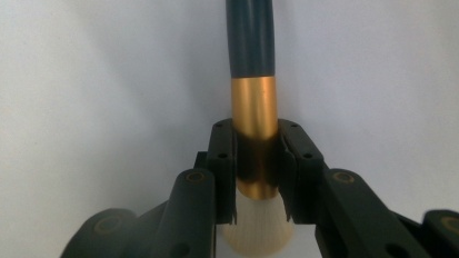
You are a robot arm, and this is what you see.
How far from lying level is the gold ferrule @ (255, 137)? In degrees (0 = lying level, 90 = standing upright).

9°.

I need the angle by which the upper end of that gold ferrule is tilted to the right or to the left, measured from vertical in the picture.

To the left by 2°.

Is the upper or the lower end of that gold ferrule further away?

The lower end.

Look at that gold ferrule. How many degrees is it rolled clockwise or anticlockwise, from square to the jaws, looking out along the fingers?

Anticlockwise by 4°.

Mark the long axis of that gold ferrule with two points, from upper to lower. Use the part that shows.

(252, 77) and (257, 199)

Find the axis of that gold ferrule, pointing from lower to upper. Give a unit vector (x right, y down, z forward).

(-0.06, -0.99, -0.15)

